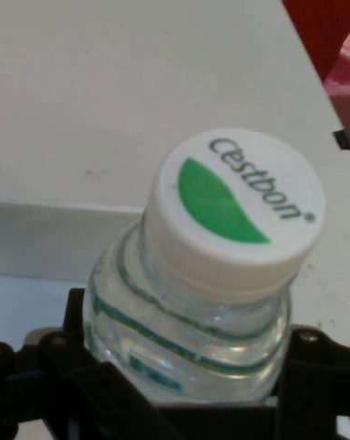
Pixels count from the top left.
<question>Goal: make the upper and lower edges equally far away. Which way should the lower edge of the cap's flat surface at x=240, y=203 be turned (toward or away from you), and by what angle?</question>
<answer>Turn it 38 deg away from me</answer>
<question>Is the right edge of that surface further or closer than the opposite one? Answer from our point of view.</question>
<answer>Further</answer>
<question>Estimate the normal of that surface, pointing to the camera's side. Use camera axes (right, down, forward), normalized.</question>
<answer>x=0.14, y=-0.58, z=-0.81</answer>
